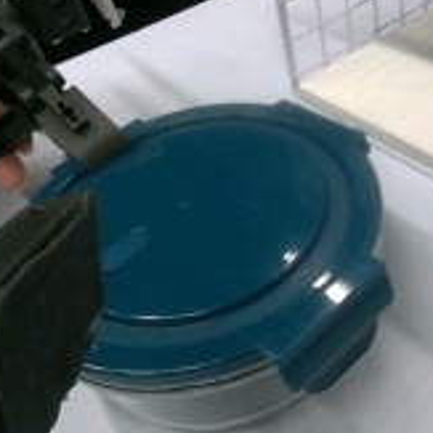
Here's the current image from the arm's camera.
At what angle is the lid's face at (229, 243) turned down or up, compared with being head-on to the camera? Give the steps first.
Normal (right, down, forward): (-0.21, -0.72, -0.67)
Result: 44 degrees up

